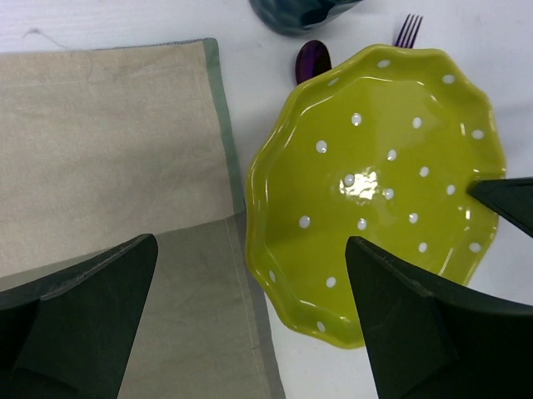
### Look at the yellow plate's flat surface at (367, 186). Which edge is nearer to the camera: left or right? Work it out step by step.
Normal (right, down, forward): x=0.32, y=0.21, z=-0.92
Result: the left edge

